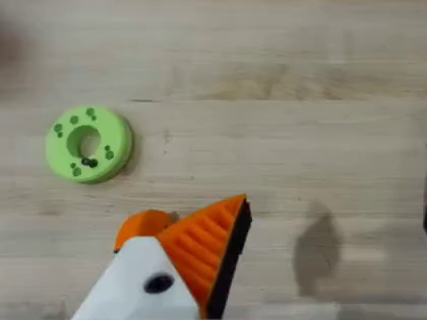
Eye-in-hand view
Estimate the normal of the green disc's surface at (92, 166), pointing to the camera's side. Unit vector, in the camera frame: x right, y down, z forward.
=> (-0.30, -0.23, -0.92)
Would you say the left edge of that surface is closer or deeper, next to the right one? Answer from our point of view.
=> deeper
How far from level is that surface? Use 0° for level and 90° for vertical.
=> 1°
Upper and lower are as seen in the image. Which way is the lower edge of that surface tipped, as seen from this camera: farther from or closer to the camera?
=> closer
